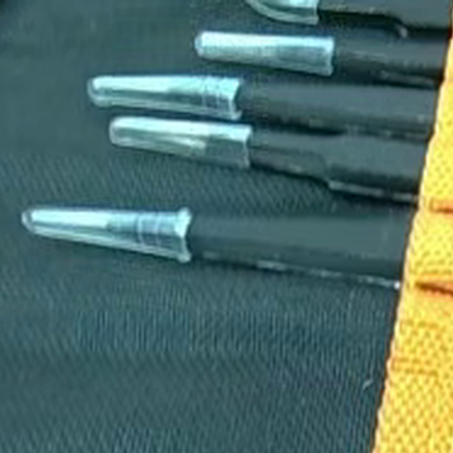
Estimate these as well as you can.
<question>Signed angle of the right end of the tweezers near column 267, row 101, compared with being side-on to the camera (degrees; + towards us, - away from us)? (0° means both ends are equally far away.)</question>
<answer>16</answer>
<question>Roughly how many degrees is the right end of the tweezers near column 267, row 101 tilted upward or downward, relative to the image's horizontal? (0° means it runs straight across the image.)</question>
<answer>down by 4 deg</answer>
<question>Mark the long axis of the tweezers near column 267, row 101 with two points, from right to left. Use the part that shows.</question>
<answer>column 436, row 114 and column 89, row 88</answer>
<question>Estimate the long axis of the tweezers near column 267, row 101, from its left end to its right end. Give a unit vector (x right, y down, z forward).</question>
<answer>[0.95, 0.05, -0.30]</answer>
